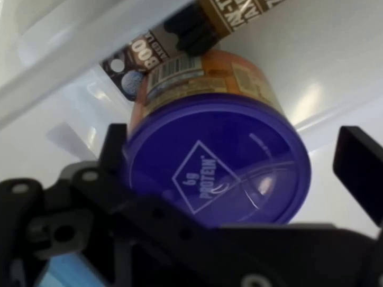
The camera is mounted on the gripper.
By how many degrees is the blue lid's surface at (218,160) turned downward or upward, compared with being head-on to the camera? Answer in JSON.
{"direction": "down", "degrees": 32}
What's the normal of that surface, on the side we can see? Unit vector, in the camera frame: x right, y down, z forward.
(0.01, 0.49, -0.87)
